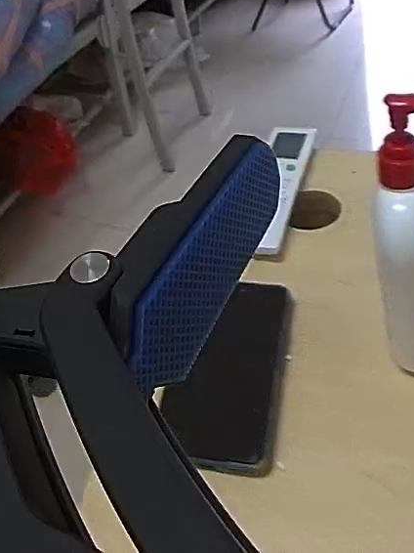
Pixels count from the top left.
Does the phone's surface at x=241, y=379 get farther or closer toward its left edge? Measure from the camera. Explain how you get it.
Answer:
Normal (right, down, forward): (-0.22, -0.70, -0.68)
Result: farther
